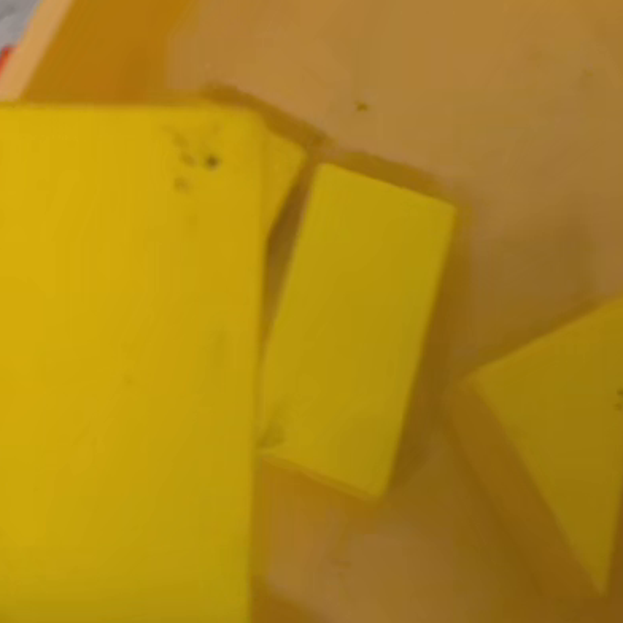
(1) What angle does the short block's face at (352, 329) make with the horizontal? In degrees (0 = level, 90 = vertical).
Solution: 1°
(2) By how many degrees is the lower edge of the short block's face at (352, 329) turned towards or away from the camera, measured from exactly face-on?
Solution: Towards the camera by 13°
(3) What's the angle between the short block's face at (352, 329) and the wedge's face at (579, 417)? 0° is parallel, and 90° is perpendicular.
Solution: 3°
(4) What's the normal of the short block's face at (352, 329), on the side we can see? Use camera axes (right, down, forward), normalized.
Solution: x=0.10, y=-0.23, z=-0.97
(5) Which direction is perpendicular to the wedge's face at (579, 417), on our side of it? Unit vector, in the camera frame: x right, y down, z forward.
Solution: x=0.12, y=-0.18, z=-0.98
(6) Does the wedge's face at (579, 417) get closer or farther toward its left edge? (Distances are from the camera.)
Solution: Closer
